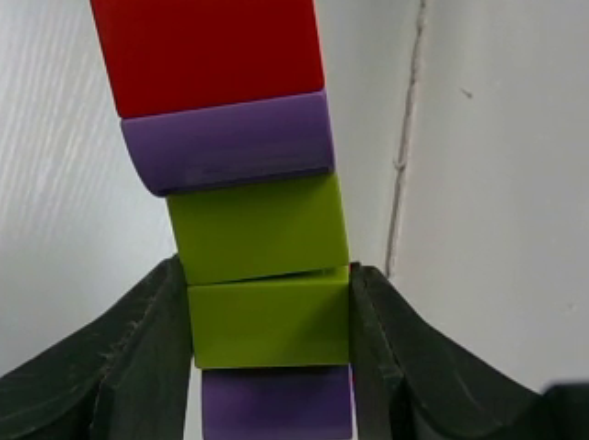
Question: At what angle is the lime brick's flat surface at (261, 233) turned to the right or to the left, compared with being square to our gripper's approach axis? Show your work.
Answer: Normal (right, down, forward): [-0.02, 0.46, -0.89]
Fingers: [0.00, -0.79, 0.61]
Result: 1 degree left

